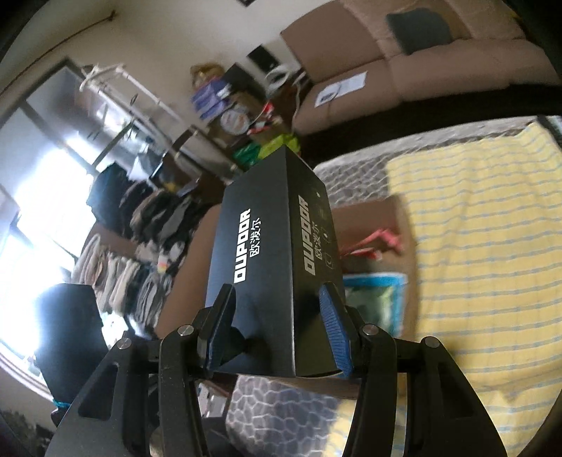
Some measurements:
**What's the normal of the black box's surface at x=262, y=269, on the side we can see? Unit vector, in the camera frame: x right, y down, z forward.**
x=-0.58, y=-0.46, z=-0.68

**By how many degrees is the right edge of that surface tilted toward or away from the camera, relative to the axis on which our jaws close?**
37° toward

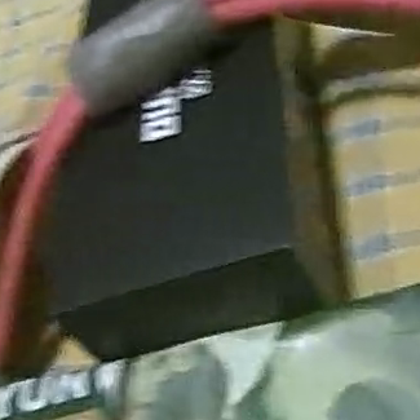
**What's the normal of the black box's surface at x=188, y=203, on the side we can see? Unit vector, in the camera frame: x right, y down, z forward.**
x=-0.37, y=-0.53, z=-0.76

